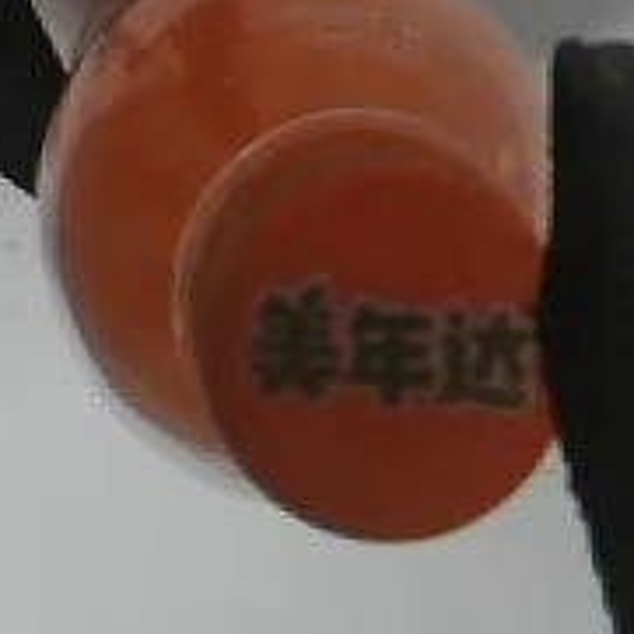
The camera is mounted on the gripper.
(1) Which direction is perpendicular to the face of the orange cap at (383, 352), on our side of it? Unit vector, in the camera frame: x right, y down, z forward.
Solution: (0.05, 0.14, -0.99)
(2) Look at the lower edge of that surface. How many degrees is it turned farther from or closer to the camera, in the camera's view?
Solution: Farther from the camera by 9 degrees
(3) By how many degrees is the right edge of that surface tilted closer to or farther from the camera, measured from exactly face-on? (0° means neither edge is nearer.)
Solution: Farther from the camera by 5 degrees
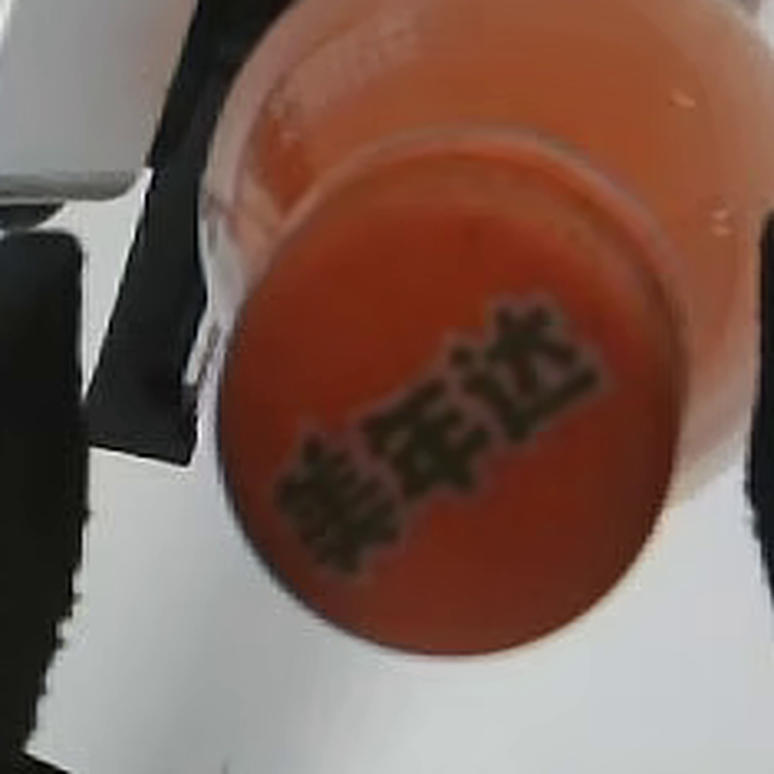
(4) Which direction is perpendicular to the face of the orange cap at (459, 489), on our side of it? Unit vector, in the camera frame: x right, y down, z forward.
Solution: (-0.07, 0.41, -0.91)
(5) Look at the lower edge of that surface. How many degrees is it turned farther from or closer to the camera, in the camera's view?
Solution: Farther from the camera by 27 degrees
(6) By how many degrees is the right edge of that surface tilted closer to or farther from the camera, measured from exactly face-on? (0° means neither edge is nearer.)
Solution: Closer to the camera by 2 degrees
